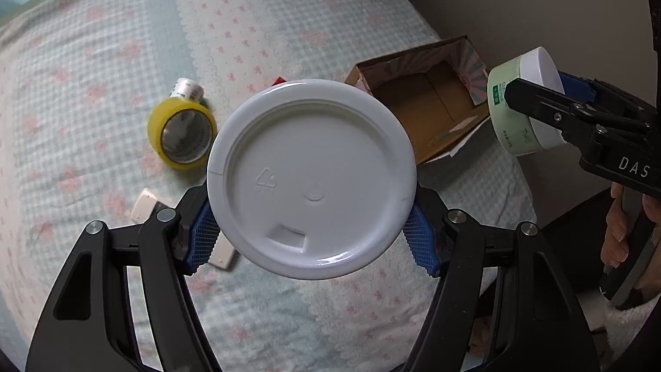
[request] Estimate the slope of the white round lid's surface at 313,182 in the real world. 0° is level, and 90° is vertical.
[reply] 20°
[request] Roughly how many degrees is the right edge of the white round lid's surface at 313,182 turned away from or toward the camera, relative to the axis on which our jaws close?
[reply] 1° away from the camera
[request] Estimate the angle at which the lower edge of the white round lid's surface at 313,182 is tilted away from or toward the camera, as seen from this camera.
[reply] 6° away from the camera
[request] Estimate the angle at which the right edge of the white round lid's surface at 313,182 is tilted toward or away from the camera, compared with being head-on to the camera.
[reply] 2° away from the camera
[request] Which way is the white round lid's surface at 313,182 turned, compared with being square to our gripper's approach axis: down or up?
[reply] Up
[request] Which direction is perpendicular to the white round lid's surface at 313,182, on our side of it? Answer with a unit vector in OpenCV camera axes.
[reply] x=0.10, y=0.11, z=-0.99
